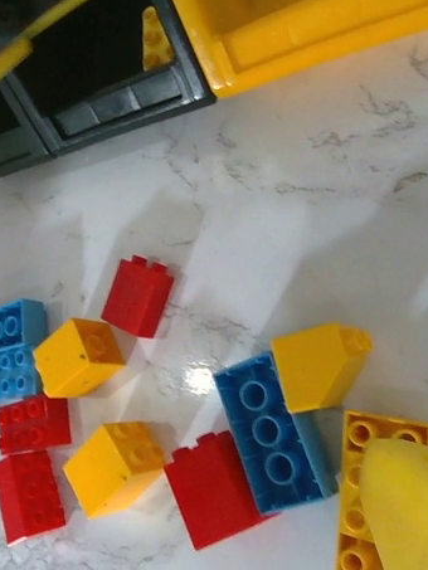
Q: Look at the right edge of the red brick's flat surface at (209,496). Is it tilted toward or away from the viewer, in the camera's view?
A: toward the viewer
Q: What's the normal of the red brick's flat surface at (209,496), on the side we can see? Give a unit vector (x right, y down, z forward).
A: x=-0.49, y=-0.16, z=-0.85
